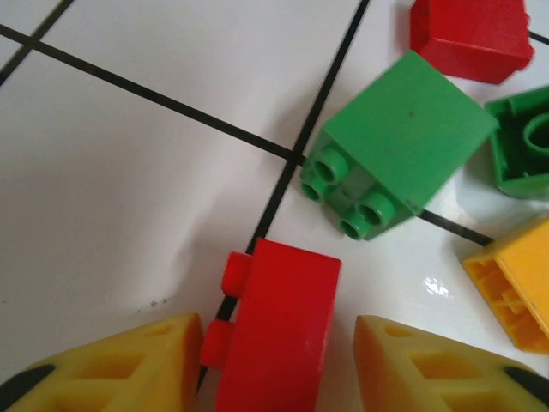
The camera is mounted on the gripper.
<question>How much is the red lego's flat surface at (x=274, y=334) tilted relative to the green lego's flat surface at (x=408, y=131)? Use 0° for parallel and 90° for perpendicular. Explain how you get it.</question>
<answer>Normal (right, down, forward): [-0.03, -0.22, -0.97]
Other normal: [0.10, -0.30, -0.95]
Result: 9 deg</answer>
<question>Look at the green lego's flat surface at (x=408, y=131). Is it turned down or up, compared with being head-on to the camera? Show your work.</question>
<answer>Normal (right, down, forward): [0.10, -0.30, -0.95]
Result: up</answer>
